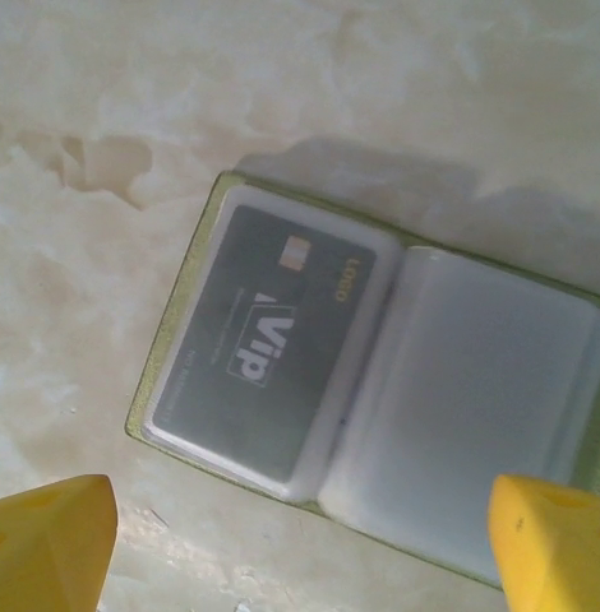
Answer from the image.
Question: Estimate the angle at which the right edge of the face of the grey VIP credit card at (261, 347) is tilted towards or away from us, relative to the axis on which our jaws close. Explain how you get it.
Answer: Normal (right, down, forward): (-0.13, -0.10, -0.99)
Line between the fingertips: (1.00, 0.00, 0.00)
Result: towards us by 7 degrees

